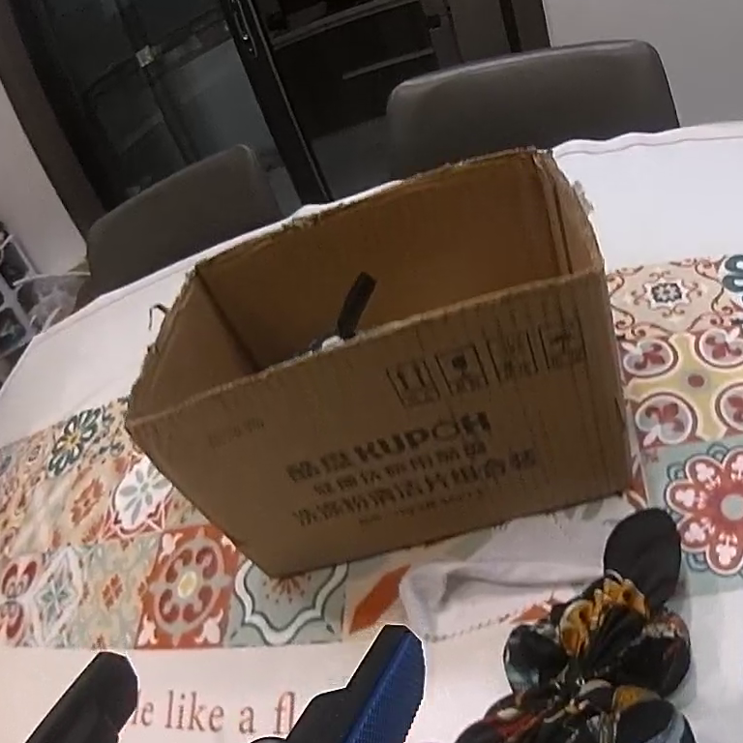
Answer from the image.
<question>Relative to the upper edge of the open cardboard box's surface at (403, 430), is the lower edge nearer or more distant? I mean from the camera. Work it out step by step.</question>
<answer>Normal (right, down, forward): (-0.03, 0.66, -0.75)
Result: more distant</answer>
